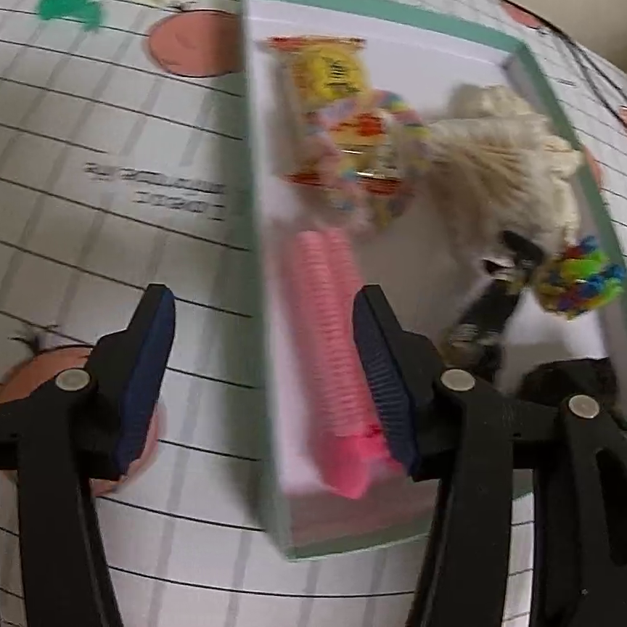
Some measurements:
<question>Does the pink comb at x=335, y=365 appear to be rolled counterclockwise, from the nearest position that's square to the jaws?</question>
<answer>yes</answer>
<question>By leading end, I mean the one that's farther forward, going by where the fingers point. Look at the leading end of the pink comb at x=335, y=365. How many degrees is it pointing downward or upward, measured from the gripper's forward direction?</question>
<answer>upward by 48 deg</answer>
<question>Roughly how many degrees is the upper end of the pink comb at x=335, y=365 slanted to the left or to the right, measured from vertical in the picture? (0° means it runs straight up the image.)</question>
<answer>to the left by 9 deg</answer>
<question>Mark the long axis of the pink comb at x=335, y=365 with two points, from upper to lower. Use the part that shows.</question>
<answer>x=312, y=230 and x=353, y=499</answer>
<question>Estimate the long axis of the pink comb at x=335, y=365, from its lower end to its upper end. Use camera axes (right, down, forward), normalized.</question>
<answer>(-0.16, -0.97, 0.16)</answer>
